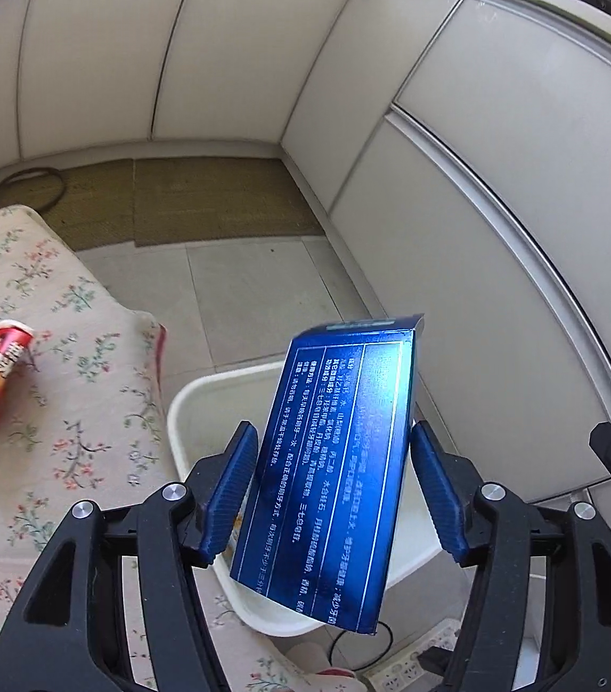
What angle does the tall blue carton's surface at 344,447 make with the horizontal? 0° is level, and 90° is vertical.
46 deg

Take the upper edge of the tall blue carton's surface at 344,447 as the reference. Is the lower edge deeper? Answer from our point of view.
no

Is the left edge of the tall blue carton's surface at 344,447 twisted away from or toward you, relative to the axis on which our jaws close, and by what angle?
away from me by 22 deg

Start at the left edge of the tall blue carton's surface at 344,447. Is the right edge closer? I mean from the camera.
yes

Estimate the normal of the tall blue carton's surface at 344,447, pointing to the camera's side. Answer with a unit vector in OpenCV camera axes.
x=-0.43, y=-0.58, z=-0.69

